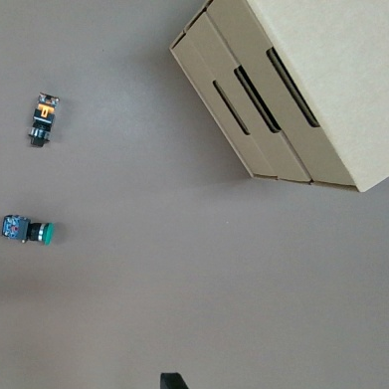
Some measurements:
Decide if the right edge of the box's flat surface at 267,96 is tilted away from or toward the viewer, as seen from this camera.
Toward

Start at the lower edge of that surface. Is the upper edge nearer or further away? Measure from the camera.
Nearer

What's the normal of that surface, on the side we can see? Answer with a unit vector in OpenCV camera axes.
x=-0.80, y=0.58, z=-0.17

